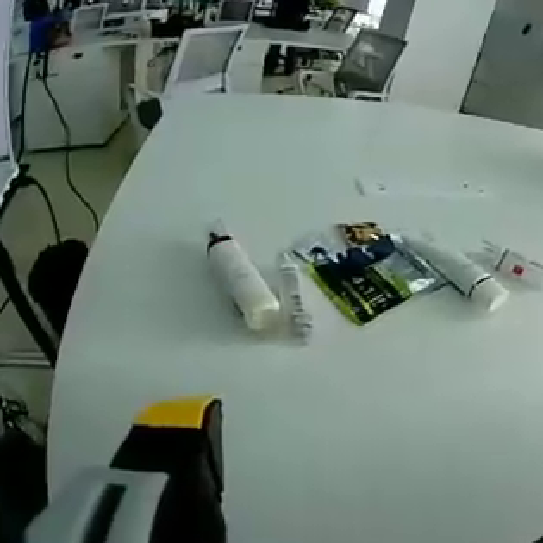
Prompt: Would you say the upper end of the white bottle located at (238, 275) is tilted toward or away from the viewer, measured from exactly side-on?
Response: away

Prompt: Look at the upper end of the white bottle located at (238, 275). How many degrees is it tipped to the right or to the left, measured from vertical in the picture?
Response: left by 32 degrees

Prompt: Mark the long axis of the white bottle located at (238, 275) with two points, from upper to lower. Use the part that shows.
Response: (209, 224) and (271, 325)

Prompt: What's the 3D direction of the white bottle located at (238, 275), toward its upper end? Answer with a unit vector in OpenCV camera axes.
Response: [-0.46, -0.61, 0.64]

